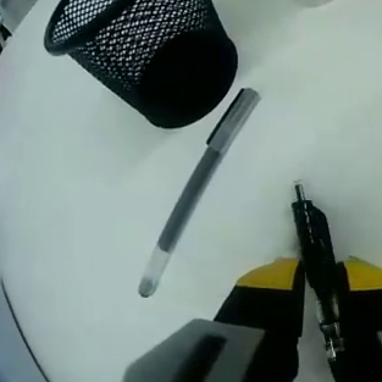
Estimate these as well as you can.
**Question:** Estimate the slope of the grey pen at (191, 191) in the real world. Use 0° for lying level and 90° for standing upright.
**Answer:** 1°

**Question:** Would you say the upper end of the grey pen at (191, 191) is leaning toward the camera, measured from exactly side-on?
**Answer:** Yes

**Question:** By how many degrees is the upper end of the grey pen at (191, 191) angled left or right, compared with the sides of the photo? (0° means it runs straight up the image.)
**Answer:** Right by 27°

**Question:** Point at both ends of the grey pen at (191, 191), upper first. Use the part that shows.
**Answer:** (252, 89) and (144, 297)

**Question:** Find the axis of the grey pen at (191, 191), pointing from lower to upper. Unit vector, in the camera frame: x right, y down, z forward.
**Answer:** x=0.48, y=-0.86, z=-0.16

